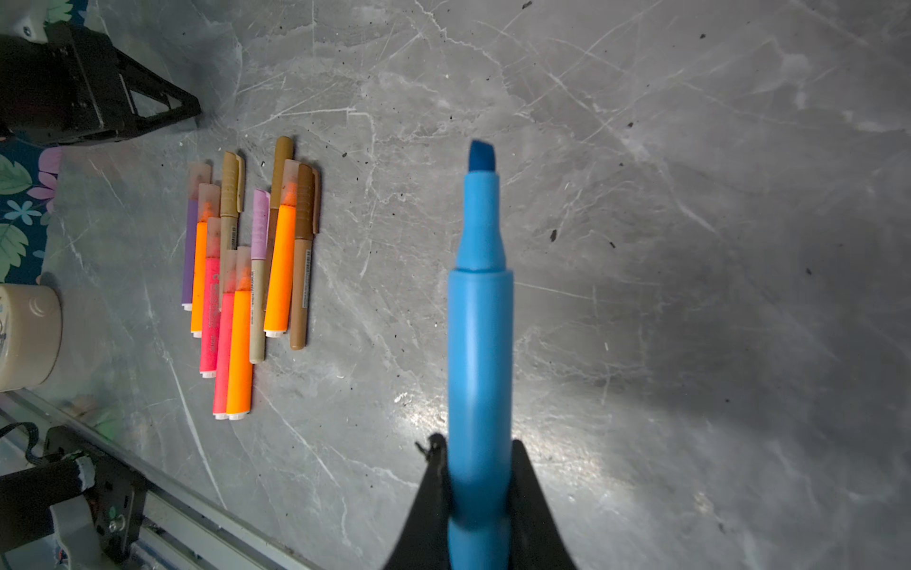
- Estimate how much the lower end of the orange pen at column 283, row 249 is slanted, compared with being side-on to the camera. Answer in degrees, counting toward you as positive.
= 6
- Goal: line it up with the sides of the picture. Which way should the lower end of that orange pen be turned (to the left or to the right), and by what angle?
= Turn it 5 degrees to the right.
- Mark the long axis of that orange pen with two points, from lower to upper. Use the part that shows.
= column 275, row 337 and column 292, row 160
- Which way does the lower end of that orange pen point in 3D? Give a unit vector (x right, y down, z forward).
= (-0.06, 1.00, -0.04)
